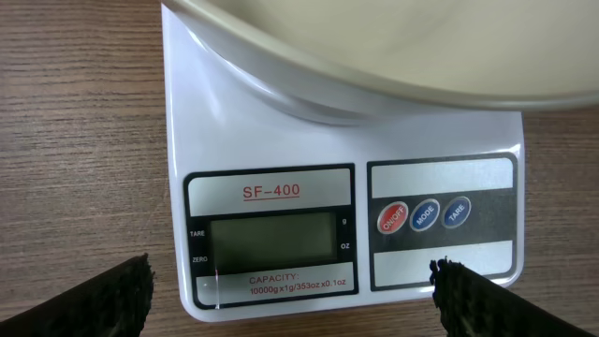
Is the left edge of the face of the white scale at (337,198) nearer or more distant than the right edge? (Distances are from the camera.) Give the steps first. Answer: Normal (right, down, forward): [0.11, 0.05, -0.99]
Result: Nearer
